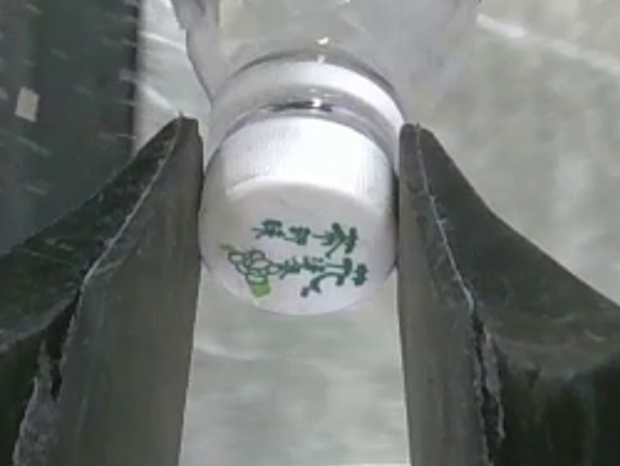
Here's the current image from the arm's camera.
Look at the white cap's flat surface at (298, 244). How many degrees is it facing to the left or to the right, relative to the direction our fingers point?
2 deg left

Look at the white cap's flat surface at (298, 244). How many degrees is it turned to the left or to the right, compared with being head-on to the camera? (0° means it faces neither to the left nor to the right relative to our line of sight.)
6 deg left

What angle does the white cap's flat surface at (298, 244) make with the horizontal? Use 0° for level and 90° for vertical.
41 deg

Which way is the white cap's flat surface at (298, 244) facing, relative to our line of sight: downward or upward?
Down

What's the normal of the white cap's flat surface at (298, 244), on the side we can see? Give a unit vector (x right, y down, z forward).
[-0.07, 0.69, -0.72]

